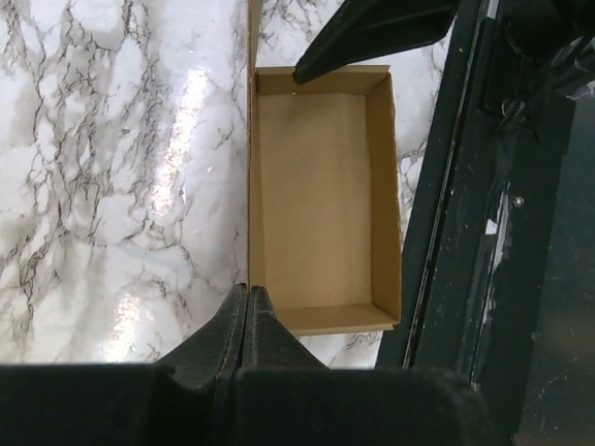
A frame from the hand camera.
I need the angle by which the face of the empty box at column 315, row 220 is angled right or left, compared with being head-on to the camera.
right by 8 degrees

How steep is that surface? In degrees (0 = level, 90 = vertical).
17 degrees

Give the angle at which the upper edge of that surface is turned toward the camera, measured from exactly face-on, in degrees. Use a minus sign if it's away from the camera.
4

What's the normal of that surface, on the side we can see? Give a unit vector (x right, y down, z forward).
[0.09, 0.07, -0.99]

